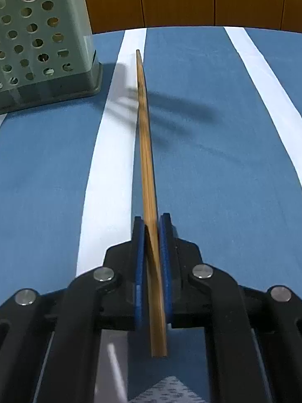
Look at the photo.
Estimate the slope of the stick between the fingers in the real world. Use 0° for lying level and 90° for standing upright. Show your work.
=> Ends: upper <139, 50>; lower <160, 356>
Axis, lower to upper (right, down, forward): (-0.06, -0.84, 0.53)
Up: (-0.09, -0.51, -0.85)
Result: 1 degree
